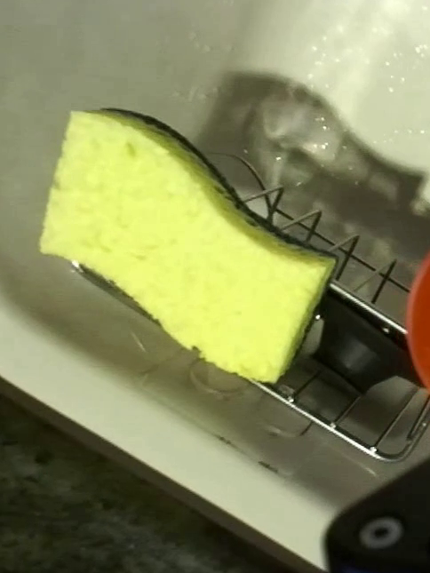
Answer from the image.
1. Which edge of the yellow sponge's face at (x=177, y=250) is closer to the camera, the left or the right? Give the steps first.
Normal (right, down, forward): x=-0.56, y=0.36, z=-0.74
Result: right
